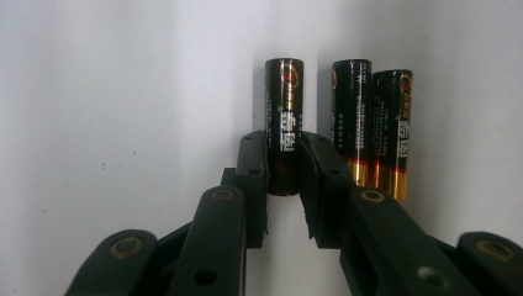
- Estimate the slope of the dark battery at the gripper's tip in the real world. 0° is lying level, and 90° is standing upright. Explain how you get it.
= Ends: upper 284,58; lower 283,195
Axis, lower to upper (right, down, forward): (-0.01, -0.98, -0.19)
Up: (0.08, 0.15, -0.98)
Result: 2°.
